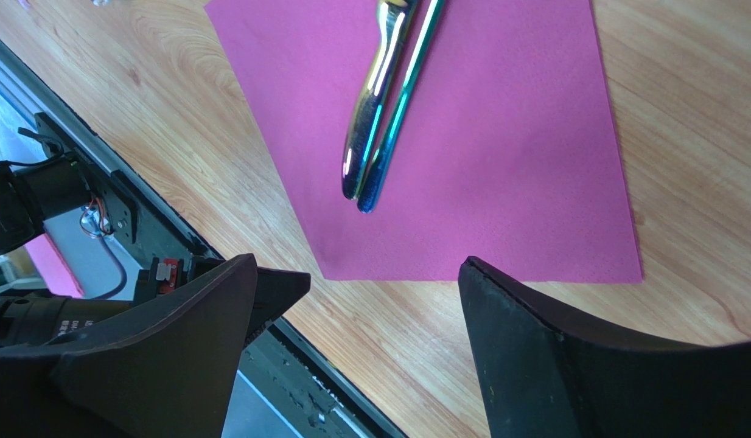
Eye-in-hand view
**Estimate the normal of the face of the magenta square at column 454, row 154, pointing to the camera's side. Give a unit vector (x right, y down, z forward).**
x=-0.54, y=0.43, z=-0.72

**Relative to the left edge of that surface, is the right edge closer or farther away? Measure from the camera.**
Closer

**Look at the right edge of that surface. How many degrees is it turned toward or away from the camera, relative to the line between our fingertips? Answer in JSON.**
{"direction": "toward", "degrees": 34}

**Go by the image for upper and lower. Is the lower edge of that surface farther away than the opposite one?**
Yes

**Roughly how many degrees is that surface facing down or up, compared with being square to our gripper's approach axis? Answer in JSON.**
{"direction": "up", "degrees": 19}

